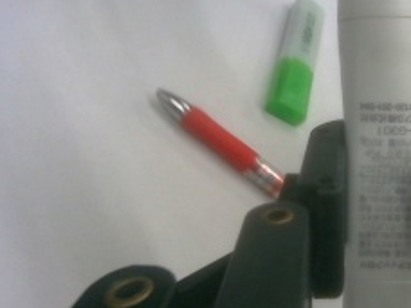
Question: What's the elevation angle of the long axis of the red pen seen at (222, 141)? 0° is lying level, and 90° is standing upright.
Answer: 1°

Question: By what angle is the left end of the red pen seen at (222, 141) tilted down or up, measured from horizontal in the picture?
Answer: Up by 39°

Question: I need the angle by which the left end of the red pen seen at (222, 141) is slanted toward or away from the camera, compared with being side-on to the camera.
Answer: Away by 1°

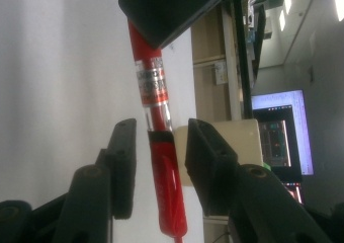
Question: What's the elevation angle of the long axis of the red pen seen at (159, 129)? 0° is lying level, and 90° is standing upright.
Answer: 1°

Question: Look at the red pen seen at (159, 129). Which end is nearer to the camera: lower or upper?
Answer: Upper

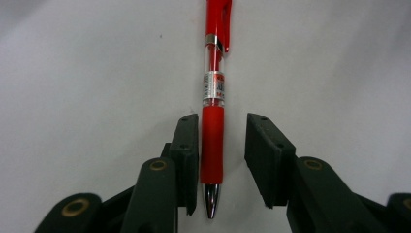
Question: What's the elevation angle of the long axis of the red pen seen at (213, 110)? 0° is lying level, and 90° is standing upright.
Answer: 0°

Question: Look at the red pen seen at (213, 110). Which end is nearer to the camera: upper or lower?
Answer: Lower

